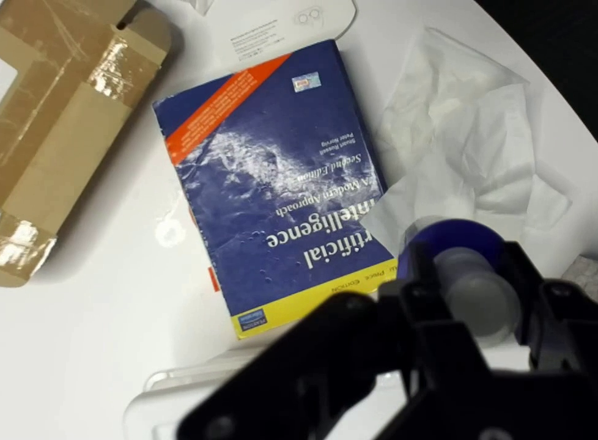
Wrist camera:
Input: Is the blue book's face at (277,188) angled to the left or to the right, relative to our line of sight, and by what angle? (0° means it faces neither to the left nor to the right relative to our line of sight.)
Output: 11° left.
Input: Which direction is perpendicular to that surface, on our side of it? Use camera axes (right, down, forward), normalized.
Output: x=-0.15, y=0.04, z=-0.99
